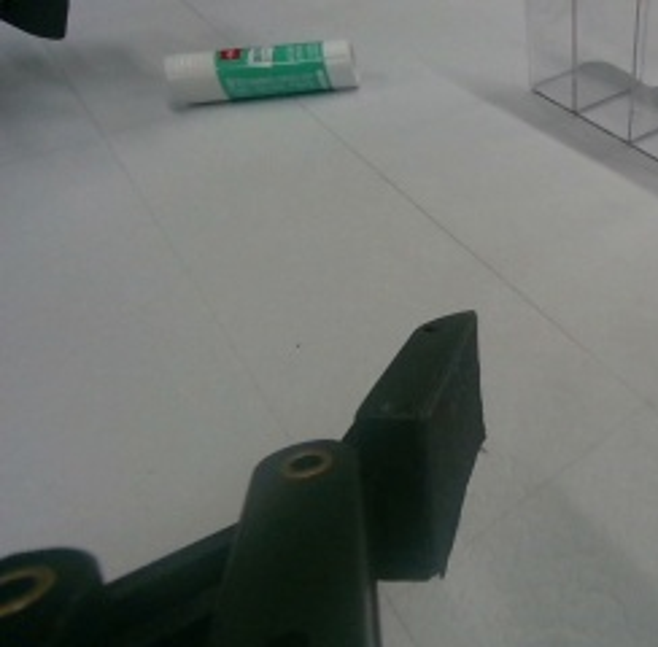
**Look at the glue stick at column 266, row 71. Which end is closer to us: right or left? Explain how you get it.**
Ends: right column 354, row 62; left column 167, row 81
Axis, left to right (right, down, forward): (0.96, -0.17, -0.22)
Result: the right end

